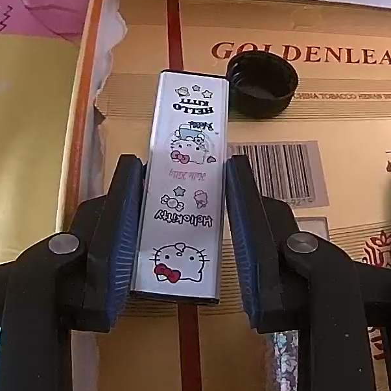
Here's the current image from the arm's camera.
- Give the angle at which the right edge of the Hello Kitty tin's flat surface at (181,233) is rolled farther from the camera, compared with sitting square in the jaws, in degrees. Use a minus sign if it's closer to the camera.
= 3
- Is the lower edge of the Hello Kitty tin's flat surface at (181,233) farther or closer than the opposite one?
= Closer
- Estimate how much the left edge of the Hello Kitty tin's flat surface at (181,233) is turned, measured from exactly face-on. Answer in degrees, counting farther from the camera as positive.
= -3
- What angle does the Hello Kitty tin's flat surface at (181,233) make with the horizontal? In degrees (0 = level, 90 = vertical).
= 7 degrees
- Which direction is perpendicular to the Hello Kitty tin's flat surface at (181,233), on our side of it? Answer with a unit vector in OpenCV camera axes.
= x=0.09, y=-0.28, z=-0.96
